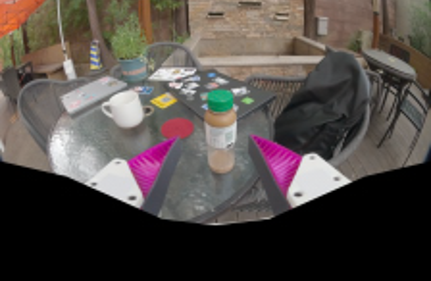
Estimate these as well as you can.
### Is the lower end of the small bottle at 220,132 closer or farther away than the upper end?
farther away

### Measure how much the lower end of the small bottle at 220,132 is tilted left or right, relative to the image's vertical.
right by 1°

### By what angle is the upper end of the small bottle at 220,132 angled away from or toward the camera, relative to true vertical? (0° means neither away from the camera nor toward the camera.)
away by 4°

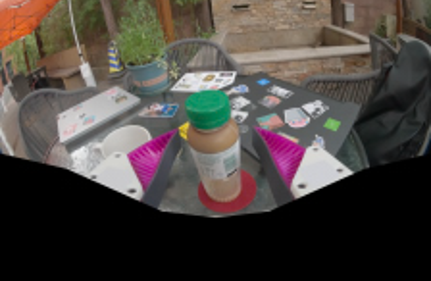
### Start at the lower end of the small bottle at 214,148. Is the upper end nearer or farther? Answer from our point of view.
nearer

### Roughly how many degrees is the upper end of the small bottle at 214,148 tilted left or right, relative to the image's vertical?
left by 11°

